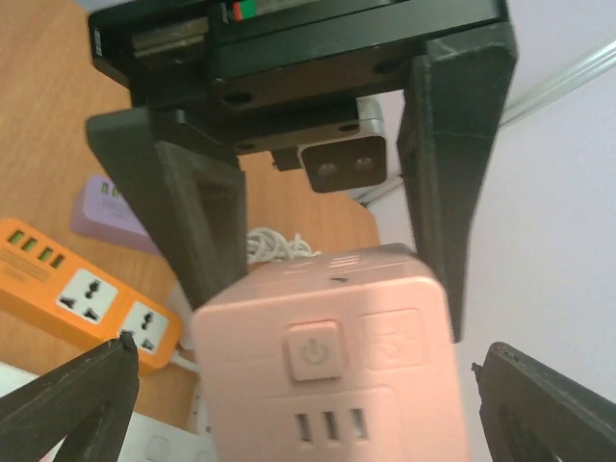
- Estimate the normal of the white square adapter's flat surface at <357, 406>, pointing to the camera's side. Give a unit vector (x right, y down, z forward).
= [-0.15, 0.05, -0.99]
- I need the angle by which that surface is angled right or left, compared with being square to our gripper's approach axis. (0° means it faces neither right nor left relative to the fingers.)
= 9° left
